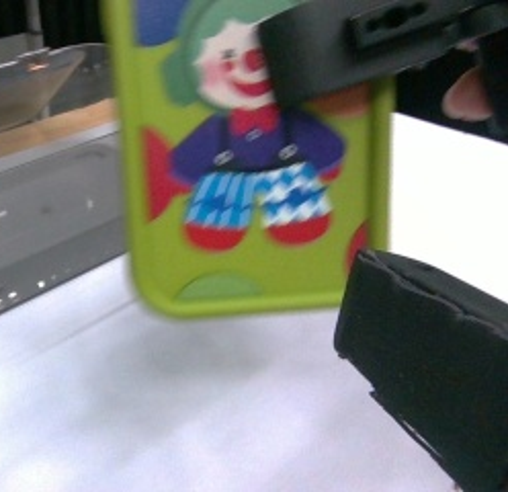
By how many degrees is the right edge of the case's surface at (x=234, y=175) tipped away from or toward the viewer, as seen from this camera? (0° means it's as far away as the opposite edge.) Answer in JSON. {"direction": "away", "degrees": 16}
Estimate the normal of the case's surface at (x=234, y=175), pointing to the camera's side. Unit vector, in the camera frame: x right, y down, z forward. [0.31, 0.19, -0.93]
